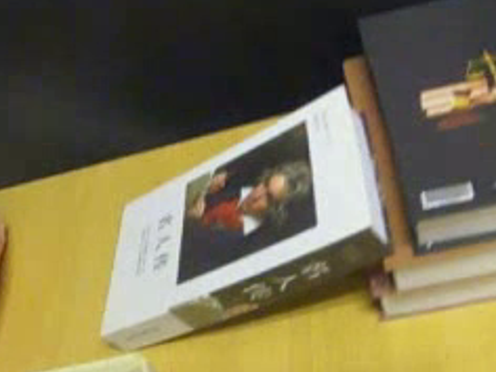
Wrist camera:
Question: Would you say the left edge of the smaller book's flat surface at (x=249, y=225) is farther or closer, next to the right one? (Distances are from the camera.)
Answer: farther

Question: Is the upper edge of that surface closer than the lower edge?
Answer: no

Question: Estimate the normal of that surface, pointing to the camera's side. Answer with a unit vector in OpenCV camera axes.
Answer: (-0.61, -0.57, -0.56)

